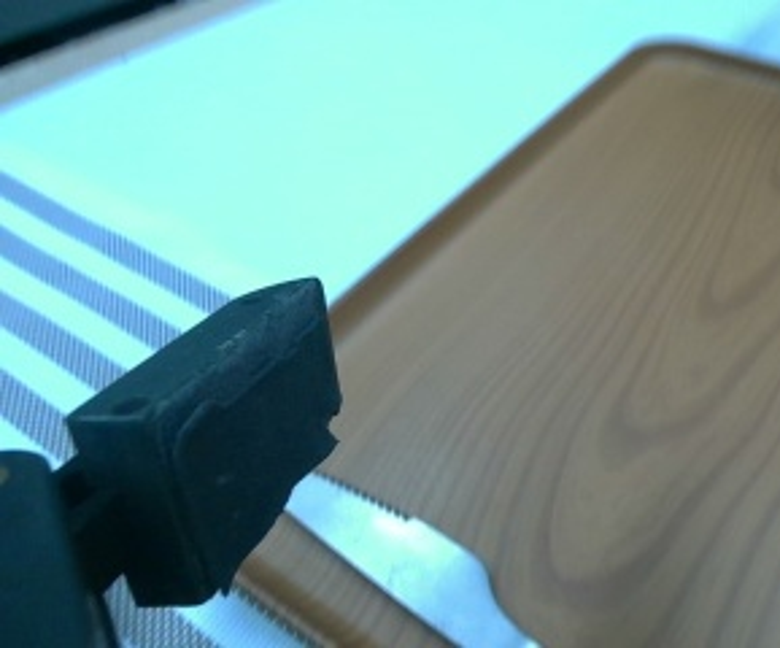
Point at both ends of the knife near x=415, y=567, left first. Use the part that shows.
x=295, y=487 and x=536, y=646

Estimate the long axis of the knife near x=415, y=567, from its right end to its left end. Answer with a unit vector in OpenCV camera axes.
x=-0.74, y=-0.39, z=0.55

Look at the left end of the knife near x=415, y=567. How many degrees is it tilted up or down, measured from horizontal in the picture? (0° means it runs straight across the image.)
up by 34 degrees

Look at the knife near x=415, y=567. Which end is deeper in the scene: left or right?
left

